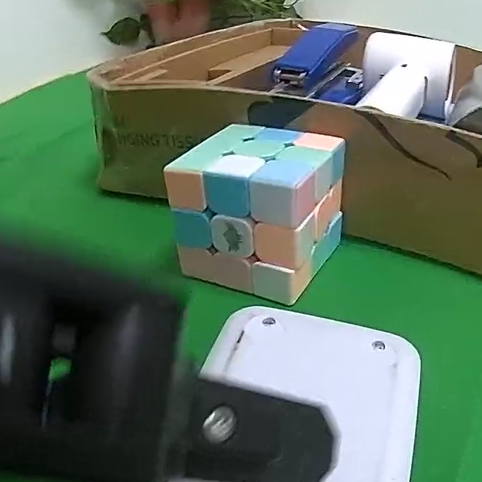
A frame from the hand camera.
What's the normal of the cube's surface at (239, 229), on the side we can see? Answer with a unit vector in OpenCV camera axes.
x=-0.43, y=0.44, z=-0.79
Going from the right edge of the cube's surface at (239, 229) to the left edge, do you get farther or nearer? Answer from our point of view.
farther
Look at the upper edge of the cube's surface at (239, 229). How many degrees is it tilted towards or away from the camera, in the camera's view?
towards by 28 deg
